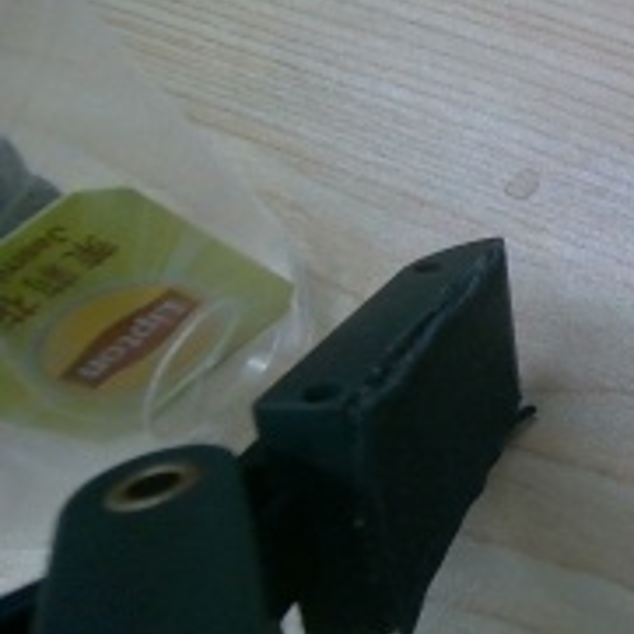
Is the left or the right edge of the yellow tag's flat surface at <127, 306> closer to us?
Left.
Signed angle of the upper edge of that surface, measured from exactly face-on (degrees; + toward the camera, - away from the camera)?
36
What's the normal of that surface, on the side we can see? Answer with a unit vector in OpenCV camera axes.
[0.49, 0.56, -0.67]
